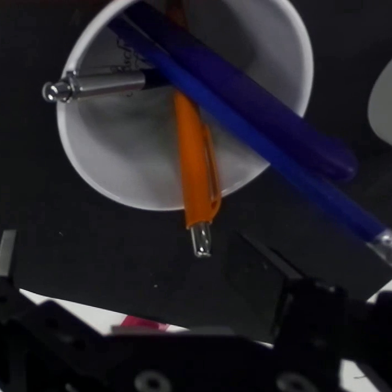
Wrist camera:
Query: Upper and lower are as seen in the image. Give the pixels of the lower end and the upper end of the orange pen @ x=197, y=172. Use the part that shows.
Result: x=206, y=256 and x=188, y=88
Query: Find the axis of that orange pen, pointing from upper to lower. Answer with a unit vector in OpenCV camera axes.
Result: (0.09, 0.96, -0.28)
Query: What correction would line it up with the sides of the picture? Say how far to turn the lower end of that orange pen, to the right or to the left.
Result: turn it 6 degrees left
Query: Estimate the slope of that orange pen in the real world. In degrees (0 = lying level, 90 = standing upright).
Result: 51 degrees
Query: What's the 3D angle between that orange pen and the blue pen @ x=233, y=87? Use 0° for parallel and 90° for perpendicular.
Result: 35 degrees
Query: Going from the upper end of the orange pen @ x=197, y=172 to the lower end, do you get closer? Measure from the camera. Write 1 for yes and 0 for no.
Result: 1
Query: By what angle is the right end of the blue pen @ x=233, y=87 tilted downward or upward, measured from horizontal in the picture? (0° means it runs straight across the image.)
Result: 39 degrees down
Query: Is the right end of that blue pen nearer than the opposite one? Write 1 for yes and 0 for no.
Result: 1
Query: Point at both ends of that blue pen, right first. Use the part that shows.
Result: x=349, y=180 and x=129, y=4
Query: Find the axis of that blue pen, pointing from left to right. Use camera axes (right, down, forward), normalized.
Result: (0.64, 0.73, -0.24)
